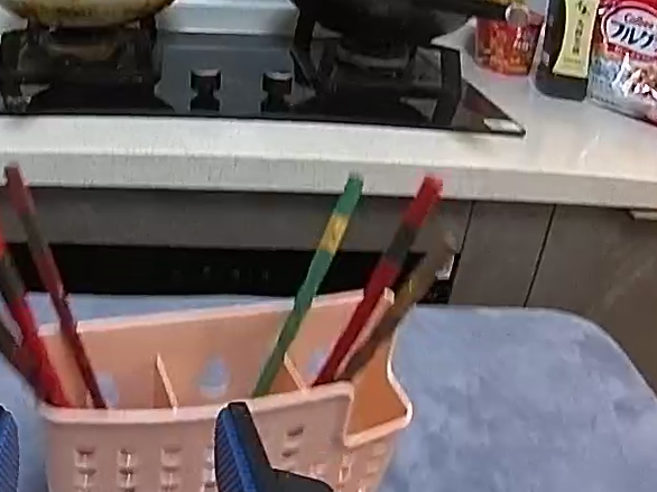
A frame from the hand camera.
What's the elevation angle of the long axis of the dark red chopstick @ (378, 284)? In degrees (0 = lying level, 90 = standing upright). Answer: 76°
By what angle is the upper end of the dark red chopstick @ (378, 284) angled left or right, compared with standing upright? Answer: 14° right
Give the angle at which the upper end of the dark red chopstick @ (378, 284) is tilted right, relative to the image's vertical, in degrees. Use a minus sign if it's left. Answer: 29
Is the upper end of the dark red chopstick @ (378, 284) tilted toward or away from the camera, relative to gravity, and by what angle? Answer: 1° away from the camera
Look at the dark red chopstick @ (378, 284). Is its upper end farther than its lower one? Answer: no
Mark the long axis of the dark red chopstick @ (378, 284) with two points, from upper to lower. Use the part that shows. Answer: (435, 177) and (317, 388)
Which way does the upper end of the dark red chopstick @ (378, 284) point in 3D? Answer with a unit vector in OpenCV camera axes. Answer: x=0.39, y=-0.79, z=-0.47
